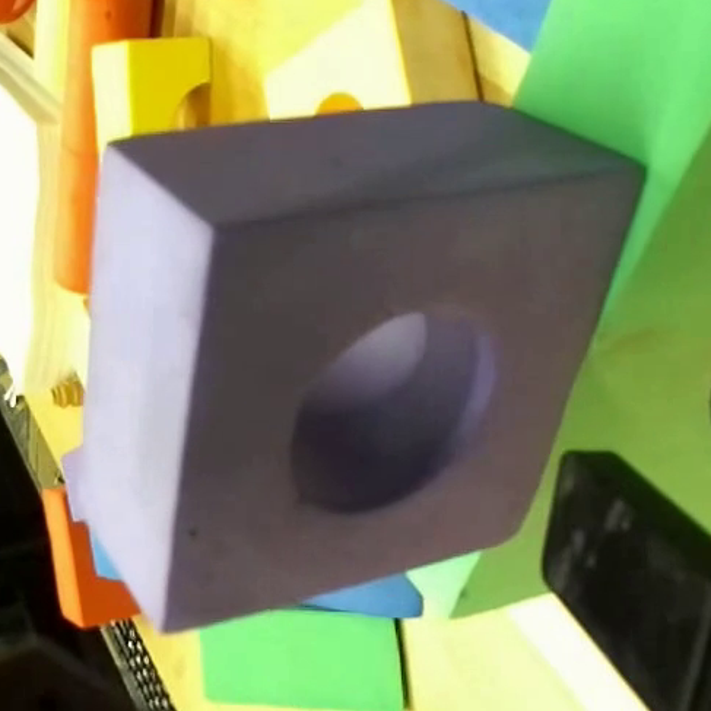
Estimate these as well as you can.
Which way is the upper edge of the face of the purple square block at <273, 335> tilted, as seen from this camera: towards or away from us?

towards

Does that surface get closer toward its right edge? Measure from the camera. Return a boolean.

false

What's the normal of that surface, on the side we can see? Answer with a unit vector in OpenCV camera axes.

[0.58, 0.46, -0.68]

